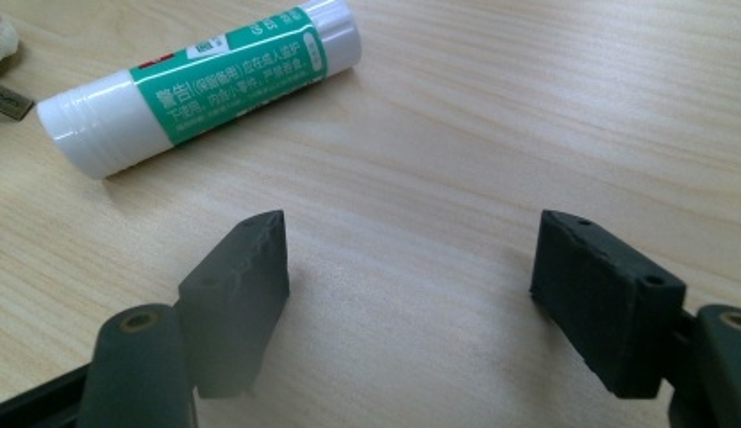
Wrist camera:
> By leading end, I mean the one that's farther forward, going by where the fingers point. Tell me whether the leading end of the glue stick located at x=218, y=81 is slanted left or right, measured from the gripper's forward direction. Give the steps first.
Ends: right x=355, y=24; left x=59, y=147
Axis, left to right (right, down, forward): x=0.84, y=-0.48, z=0.26
Fingers: x=0.01, y=-0.30, z=0.96
Result: right
